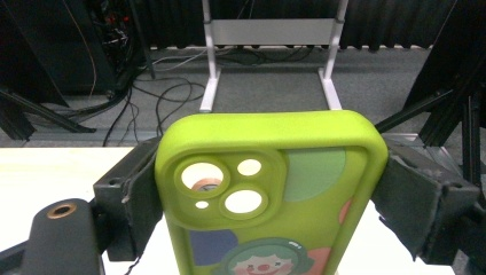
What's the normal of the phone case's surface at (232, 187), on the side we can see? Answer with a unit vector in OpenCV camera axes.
[0.10, 0.50, -0.86]

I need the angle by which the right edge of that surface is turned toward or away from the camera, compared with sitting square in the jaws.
Away by 5°

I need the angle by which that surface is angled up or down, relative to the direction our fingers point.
Down by 13°

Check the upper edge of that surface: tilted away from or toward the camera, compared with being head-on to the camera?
Toward

